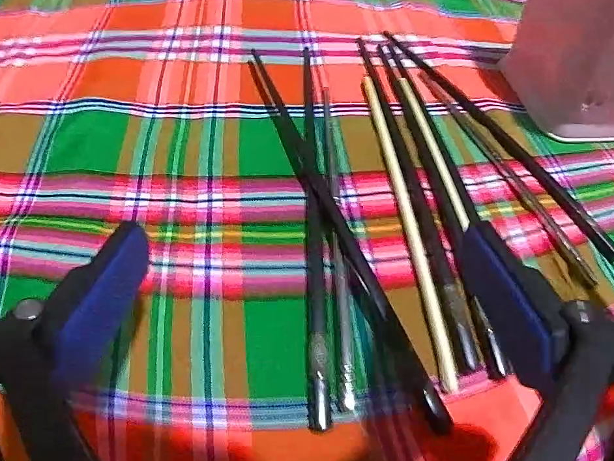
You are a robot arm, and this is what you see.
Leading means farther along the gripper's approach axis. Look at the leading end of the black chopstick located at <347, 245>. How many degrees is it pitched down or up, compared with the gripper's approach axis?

Up by 26°.

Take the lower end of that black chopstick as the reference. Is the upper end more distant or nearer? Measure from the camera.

More distant.

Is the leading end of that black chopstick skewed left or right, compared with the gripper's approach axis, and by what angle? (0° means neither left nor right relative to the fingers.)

Left by 23°.

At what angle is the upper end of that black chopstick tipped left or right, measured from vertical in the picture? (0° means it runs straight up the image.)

Left by 27°.

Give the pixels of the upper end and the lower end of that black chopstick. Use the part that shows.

<249, 51> and <447, 433>

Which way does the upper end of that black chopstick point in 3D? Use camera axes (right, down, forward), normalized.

x=-0.36, y=-0.80, z=0.48

